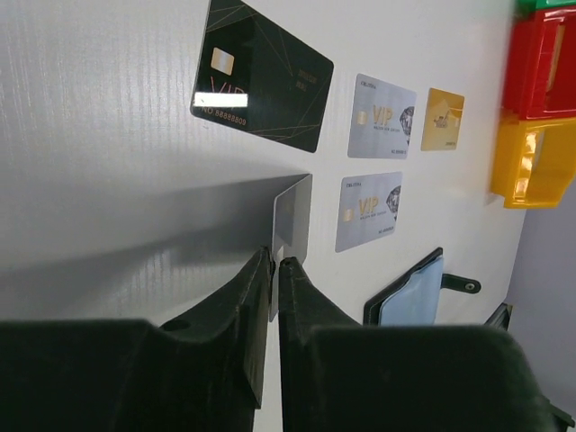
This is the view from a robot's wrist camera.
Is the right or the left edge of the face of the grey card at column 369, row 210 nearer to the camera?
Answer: left
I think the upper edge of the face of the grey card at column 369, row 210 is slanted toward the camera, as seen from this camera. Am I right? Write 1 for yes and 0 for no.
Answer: 1
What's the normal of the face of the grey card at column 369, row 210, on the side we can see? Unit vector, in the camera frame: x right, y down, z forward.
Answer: (0.71, 0.21, -0.67)
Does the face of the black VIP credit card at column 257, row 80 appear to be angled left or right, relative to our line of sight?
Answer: right
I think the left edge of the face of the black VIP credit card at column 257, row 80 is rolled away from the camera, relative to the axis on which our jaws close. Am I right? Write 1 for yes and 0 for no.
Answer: 0
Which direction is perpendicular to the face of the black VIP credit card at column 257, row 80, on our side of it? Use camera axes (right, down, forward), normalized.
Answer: (0.71, 0.22, -0.67)
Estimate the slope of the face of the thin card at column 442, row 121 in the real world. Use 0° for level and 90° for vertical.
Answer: 0 degrees
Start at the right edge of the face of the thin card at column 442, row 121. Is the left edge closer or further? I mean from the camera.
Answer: closer
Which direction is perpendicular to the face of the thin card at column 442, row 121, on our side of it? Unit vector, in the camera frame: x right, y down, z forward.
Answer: (0.71, 0.21, -0.67)
